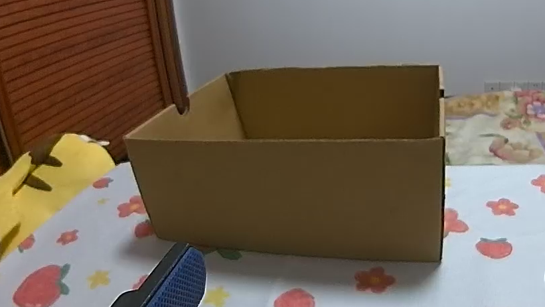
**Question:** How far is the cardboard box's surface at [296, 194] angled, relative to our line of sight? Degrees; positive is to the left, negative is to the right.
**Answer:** 20

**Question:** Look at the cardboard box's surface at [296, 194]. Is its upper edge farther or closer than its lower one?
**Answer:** closer

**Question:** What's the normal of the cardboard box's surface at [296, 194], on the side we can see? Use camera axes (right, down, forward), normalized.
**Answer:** x=-0.34, y=0.48, z=-0.81

